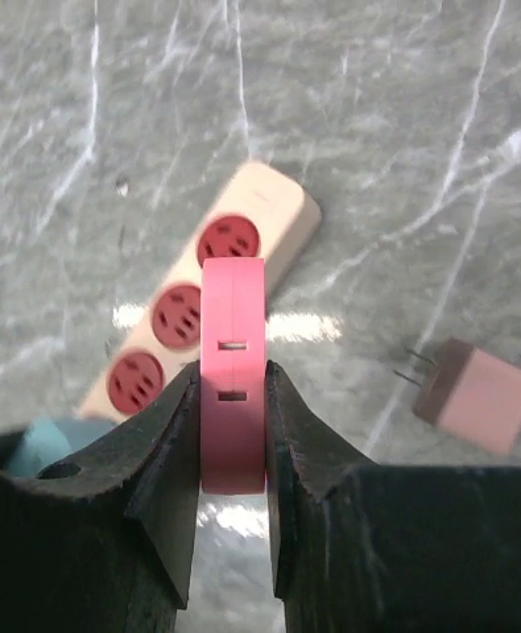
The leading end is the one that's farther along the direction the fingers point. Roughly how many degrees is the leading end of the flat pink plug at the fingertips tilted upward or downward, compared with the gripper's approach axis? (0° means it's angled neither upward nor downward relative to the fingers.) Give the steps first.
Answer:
Ends: upper (234,257); lower (232,493)
Axis, lower to upper (right, down, forward): [0.00, -0.99, 0.12]
Fingers: [0.00, -0.77, 0.64]
Result: Up by 32 deg.
